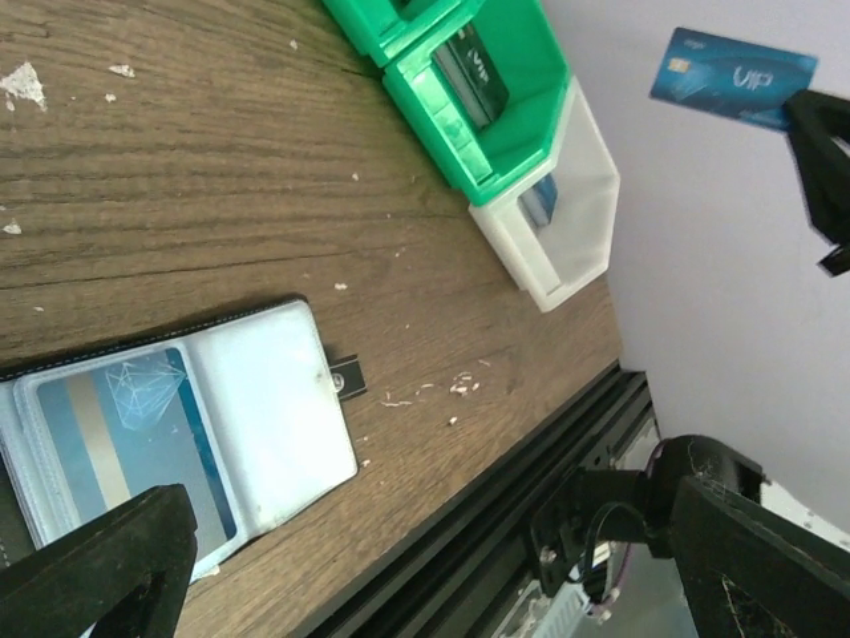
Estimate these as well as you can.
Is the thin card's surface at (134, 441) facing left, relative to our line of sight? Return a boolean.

false

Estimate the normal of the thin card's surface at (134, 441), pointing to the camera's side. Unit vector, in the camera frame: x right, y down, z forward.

x=0.81, y=-0.20, z=-0.55

